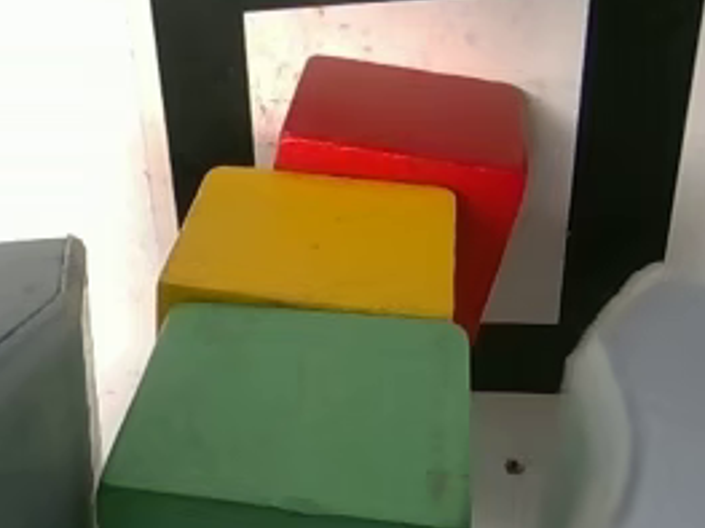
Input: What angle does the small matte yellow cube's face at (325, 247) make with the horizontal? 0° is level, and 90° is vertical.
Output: 89°
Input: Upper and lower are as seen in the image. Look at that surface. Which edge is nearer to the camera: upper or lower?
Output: Lower
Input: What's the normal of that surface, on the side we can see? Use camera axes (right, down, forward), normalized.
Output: (0.09, -0.85, -0.51)
